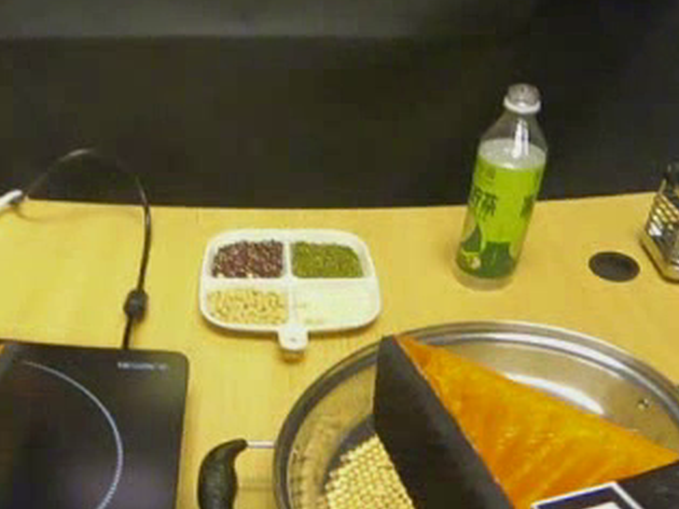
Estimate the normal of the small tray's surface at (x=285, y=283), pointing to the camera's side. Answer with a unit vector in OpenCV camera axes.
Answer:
(0.05, -0.78, -0.63)
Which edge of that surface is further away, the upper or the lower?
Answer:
The upper edge
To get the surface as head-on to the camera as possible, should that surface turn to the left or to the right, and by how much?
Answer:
Turn it 1 deg to the left
